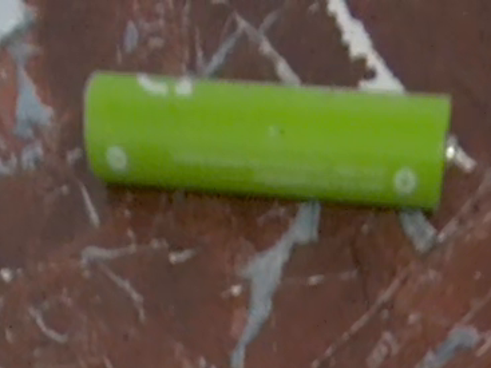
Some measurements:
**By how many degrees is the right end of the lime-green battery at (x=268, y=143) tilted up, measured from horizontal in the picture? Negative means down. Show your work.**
Ends: right (x=449, y=163); left (x=84, y=122)
Result: -6

